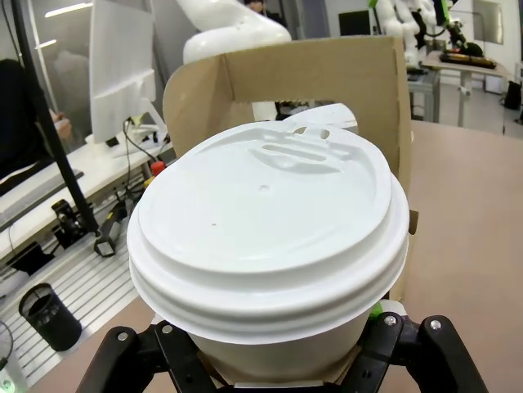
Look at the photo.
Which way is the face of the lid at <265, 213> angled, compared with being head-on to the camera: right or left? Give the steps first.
Normal (right, down, forward): x=-0.12, y=-0.80, z=-0.59
Result: Left
